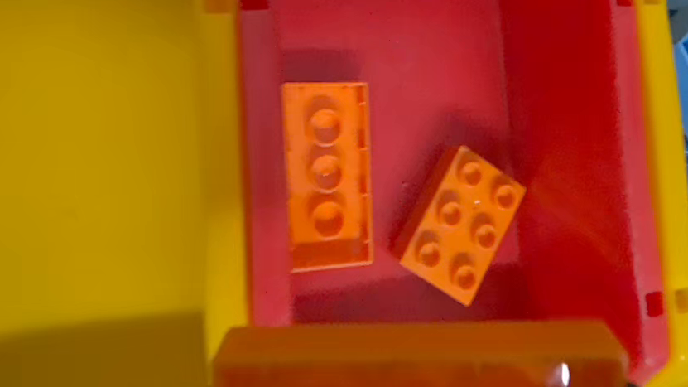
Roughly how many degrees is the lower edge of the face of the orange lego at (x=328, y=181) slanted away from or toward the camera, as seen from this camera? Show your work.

Normal (right, down, forward): x=0.22, y=0.09, z=-0.97
Result: Away by 4°

